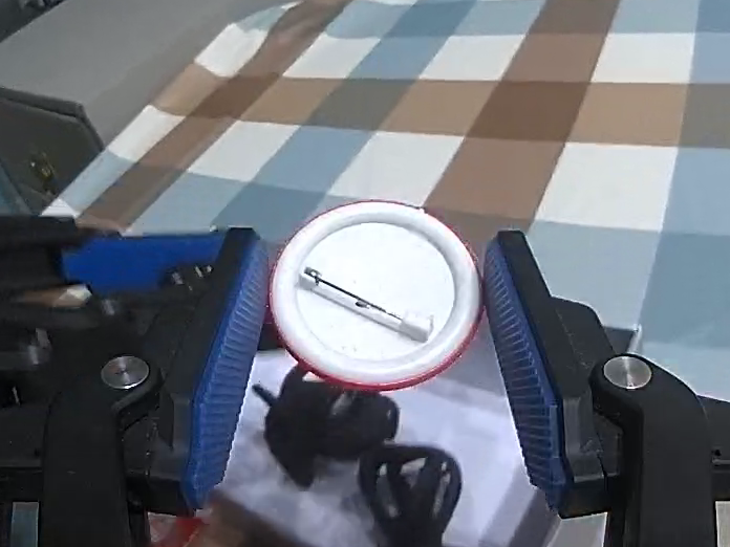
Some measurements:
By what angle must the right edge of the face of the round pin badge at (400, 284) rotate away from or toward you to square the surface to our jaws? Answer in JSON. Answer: {"turn": "toward", "degrees": 1}
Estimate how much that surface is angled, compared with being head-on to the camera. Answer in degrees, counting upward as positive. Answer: 26
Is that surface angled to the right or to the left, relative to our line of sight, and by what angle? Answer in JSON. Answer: {"direction": "right", "degrees": 3}
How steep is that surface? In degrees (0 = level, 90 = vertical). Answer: 25 degrees.
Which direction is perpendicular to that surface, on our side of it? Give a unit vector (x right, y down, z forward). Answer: [0.01, -0.45, -0.89]
